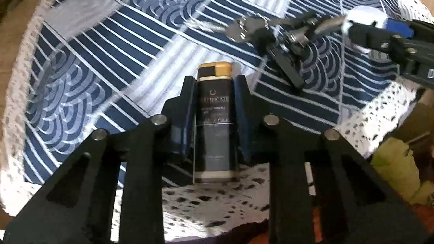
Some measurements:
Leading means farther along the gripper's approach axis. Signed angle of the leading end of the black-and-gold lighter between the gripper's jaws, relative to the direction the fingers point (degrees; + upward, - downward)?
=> 30
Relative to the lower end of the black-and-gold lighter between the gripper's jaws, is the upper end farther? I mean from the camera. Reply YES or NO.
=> YES
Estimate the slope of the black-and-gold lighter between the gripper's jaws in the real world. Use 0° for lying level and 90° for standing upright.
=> 1 degree
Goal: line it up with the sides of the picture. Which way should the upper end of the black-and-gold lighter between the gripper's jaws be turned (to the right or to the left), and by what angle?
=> 0 degrees
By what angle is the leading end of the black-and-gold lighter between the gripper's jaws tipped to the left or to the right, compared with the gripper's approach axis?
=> 0 degrees
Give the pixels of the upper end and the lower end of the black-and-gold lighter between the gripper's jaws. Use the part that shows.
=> (215, 61) and (216, 182)
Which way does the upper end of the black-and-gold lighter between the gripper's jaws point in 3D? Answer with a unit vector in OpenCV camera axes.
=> [0.00, -0.95, 0.32]
